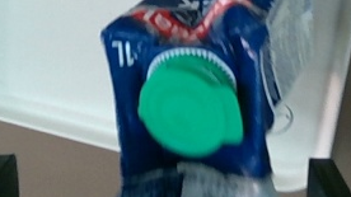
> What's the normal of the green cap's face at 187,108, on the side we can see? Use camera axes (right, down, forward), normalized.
[-0.31, 0.39, -0.87]
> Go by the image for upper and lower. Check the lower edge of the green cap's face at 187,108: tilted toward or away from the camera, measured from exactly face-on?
Away from the camera
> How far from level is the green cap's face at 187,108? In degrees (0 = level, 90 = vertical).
1 degree
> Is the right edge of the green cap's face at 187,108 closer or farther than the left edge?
Closer
